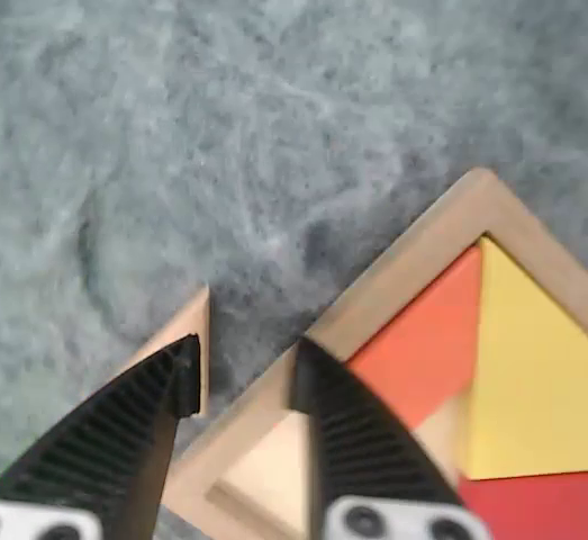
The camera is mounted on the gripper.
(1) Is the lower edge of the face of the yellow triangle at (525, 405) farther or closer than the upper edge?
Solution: Farther
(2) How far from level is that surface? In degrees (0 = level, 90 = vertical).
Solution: 2°
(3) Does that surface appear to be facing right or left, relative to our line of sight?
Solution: Right
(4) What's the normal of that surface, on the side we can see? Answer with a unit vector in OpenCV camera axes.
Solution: (0.09, 0.30, -0.95)
